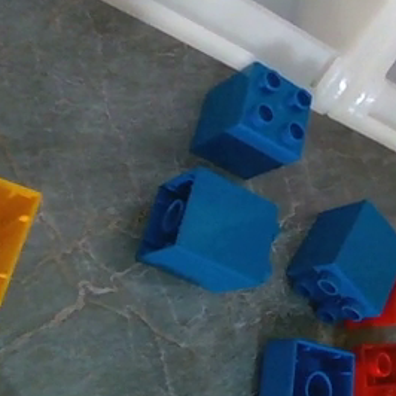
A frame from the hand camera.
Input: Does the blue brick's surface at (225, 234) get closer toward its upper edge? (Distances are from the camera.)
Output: Nope
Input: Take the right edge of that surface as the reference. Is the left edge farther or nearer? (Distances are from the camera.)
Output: Nearer
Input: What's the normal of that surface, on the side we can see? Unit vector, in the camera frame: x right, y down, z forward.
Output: x=0.51, y=-0.21, z=-0.84
